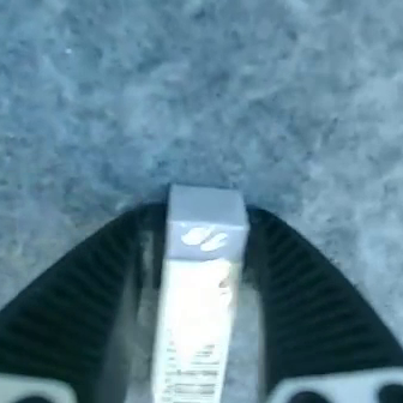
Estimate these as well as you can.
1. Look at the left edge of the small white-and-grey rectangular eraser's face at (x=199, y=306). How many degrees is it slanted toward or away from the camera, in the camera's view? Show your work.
Normal (right, down, forward): x=0.05, y=0.53, z=-0.84
Result: toward by 4°
